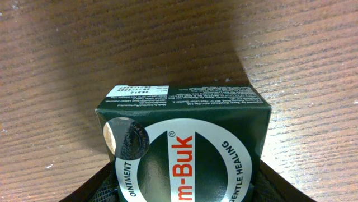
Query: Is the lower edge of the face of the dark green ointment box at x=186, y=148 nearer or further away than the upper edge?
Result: Further away.
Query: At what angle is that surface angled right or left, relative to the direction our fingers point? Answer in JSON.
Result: {"direction": "left", "degrees": 1}
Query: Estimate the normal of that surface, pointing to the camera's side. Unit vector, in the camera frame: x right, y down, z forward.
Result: [-0.02, 0.35, -0.93]
